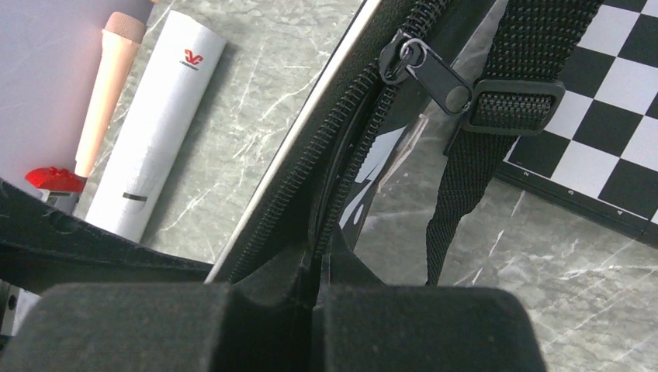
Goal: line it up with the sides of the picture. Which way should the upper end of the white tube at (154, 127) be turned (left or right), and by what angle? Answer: turn it left by 23 degrees
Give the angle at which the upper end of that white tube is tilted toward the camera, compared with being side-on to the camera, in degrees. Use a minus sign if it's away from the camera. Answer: 10
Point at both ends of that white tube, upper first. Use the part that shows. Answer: (198, 22) and (108, 235)
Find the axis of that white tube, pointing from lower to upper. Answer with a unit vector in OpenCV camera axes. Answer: x=0.44, y=-0.89, z=-0.12
